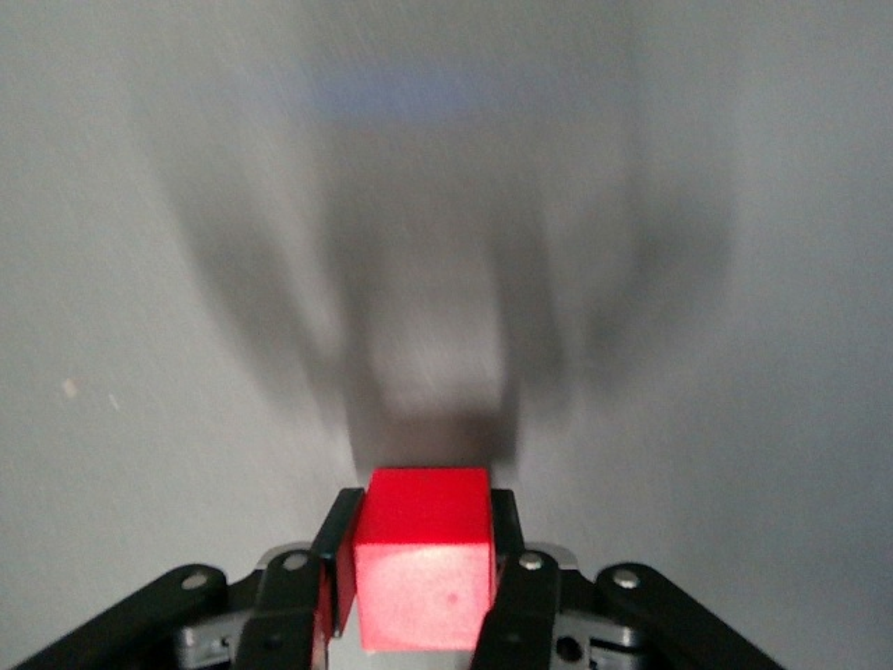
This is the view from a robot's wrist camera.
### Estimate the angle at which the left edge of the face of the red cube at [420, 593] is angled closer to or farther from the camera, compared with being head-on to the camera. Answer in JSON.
{"direction": "farther", "degrees": 3}

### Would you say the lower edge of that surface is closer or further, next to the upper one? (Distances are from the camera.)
Further.

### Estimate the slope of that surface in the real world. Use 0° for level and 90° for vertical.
11 degrees.

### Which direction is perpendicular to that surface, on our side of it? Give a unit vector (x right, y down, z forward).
(0.00, 0.21, -0.98)

